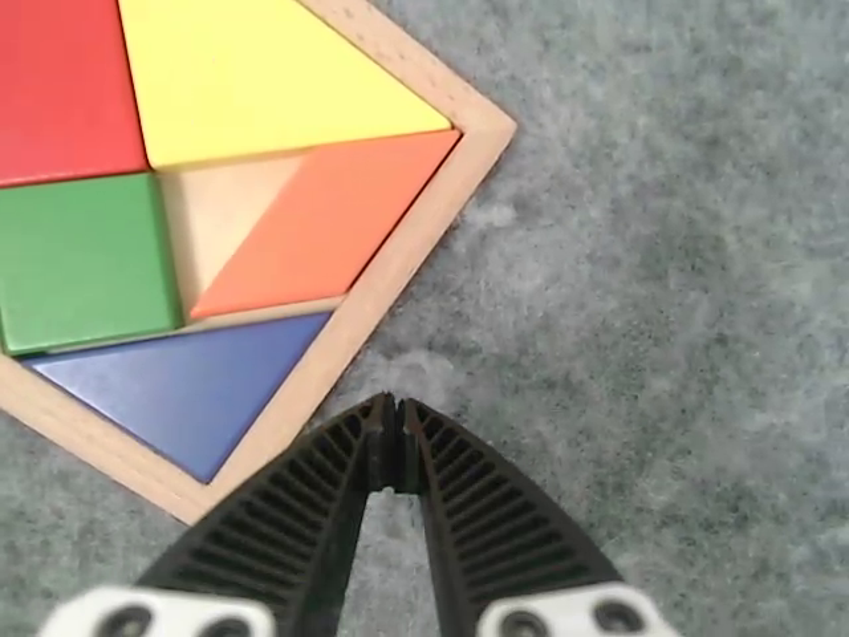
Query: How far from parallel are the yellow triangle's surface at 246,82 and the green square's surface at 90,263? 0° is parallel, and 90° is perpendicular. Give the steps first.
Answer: Normal (right, down, forward): x=0.14, y=0.02, z=-0.99
Other normal: x=0.13, y=0.01, z=-0.99
Result: 1°
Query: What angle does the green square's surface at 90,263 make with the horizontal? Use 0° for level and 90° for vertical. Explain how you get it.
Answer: Normal (right, down, forward): x=0.13, y=0.01, z=-0.99
Up: x=0.13, y=0.03, z=-0.99
Result: 1°
